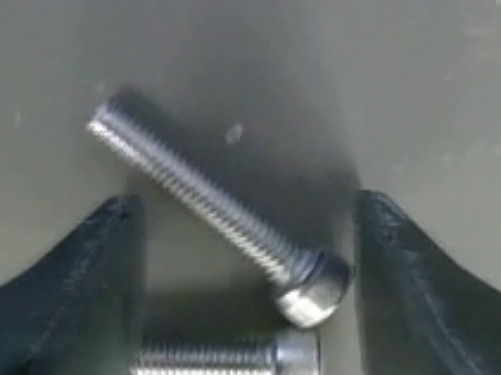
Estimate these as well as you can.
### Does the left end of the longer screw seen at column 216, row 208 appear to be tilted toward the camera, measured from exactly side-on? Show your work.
Ends: left column 97, row 111; right column 338, row 306
Axis, right to left (right, down, forward): [-0.75, -0.61, -0.24]
Result: yes

